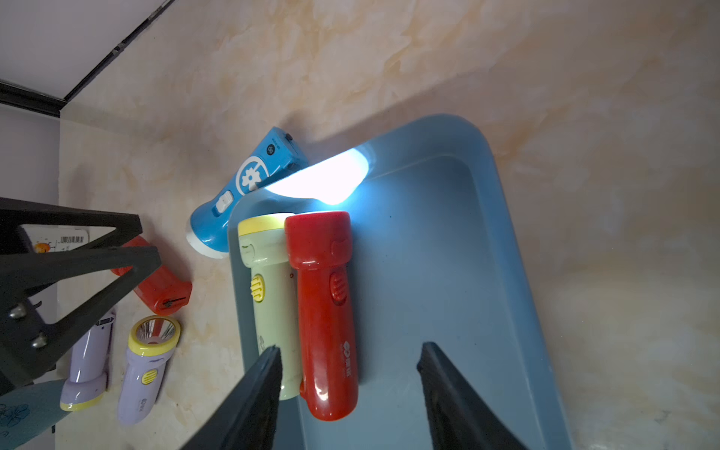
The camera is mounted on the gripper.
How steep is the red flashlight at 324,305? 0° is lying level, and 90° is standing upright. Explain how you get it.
Ends: upper 316,212; lower 334,420
Axis, lower to upper (right, down, forward): (-0.09, -1.00, -0.02)
Up: (-0.44, -0.02, -0.90)
Result: 5 deg.
